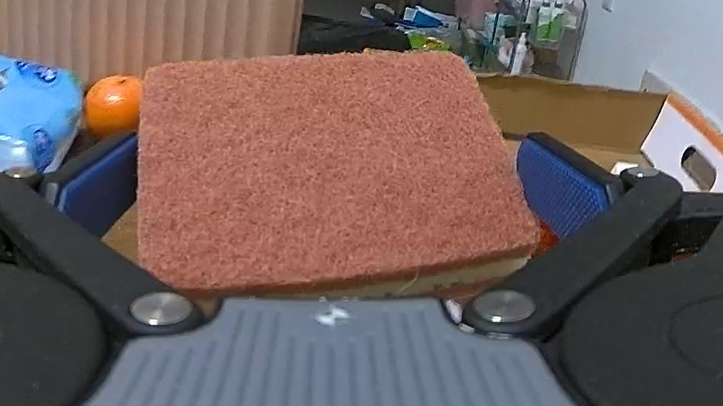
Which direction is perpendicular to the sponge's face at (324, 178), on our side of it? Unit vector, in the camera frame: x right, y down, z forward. (0.14, -0.59, -0.80)
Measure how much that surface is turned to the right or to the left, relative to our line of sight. Right by 7 degrees
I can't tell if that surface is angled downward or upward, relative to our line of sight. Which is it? Up
